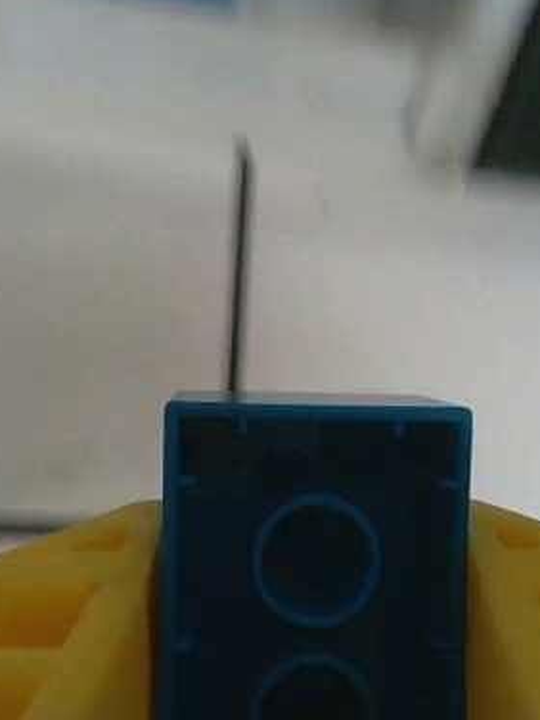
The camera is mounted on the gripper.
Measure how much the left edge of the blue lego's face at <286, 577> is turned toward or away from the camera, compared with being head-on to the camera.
5 degrees toward the camera.

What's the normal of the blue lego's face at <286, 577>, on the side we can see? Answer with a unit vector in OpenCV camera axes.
(0.06, 0.05, -1.00)

